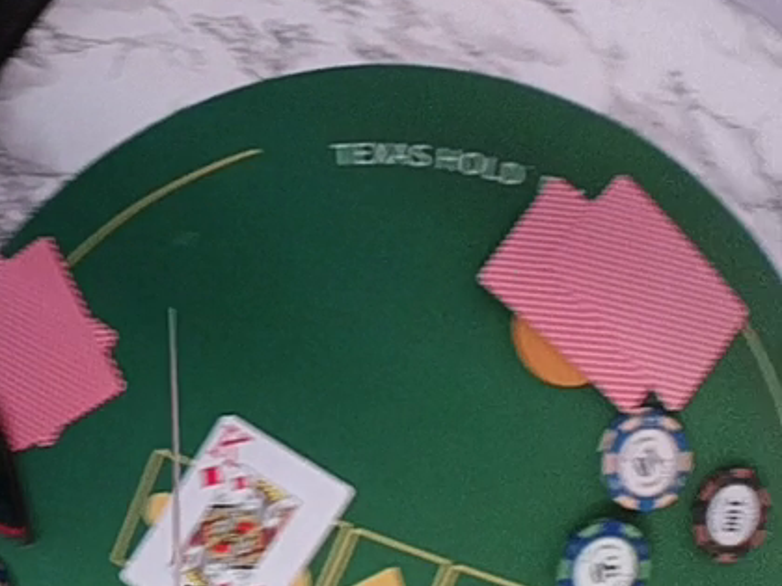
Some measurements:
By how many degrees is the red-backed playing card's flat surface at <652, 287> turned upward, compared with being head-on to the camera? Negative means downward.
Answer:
17
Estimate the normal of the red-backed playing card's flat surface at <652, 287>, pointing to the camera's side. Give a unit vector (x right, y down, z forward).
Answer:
(0.05, -0.25, -0.97)
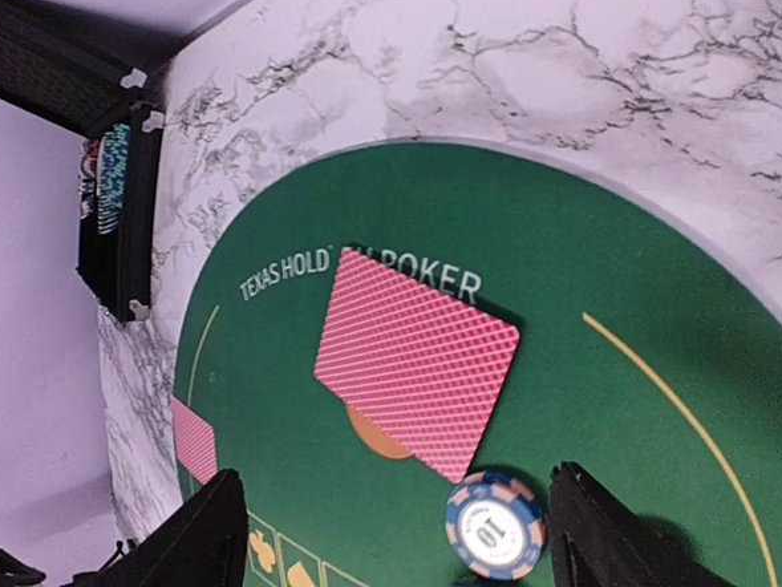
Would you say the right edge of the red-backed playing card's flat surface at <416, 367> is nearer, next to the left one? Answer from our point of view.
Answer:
yes
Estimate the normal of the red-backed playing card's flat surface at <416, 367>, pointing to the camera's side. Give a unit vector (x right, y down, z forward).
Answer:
(-0.67, 0.02, -0.74)
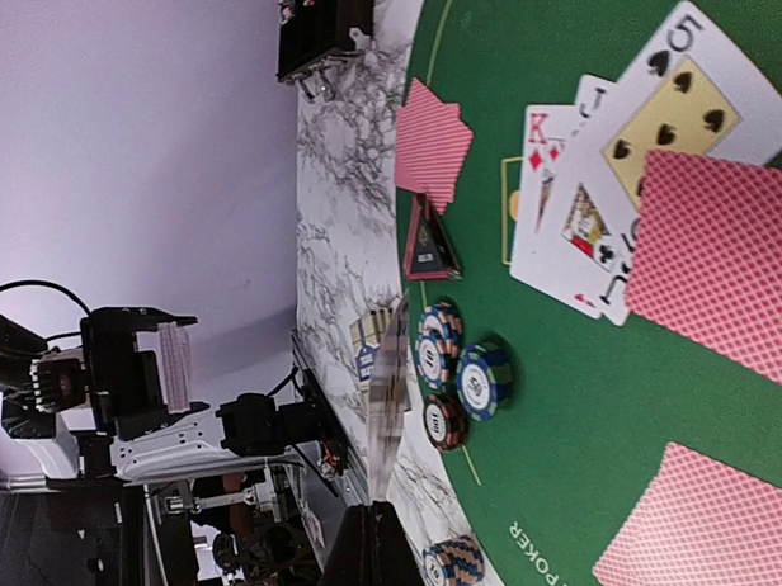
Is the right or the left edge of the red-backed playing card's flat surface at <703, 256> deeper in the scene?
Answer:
the left edge
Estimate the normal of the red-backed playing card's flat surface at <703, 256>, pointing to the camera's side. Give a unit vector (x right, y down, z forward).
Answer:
(-0.91, 0.09, -0.41)
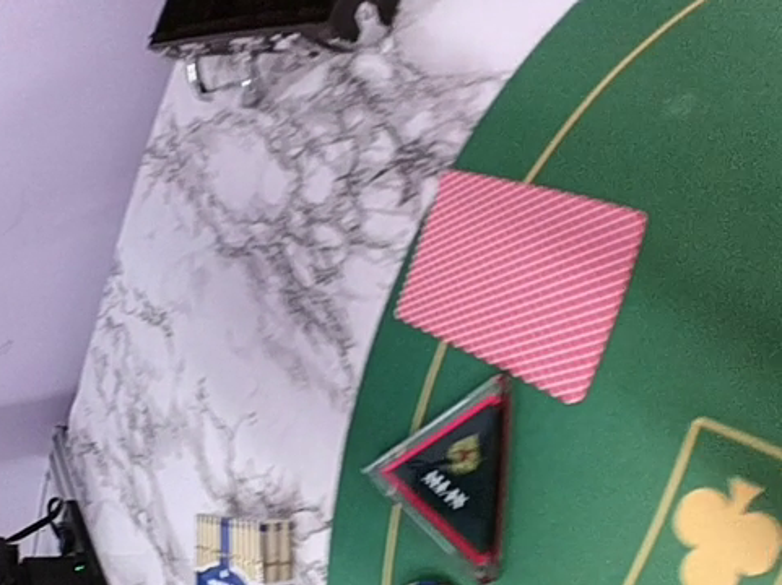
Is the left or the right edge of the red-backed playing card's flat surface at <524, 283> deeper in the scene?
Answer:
the left edge
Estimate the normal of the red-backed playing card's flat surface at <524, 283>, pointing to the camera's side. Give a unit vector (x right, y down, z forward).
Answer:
(-0.67, -0.20, -0.71)
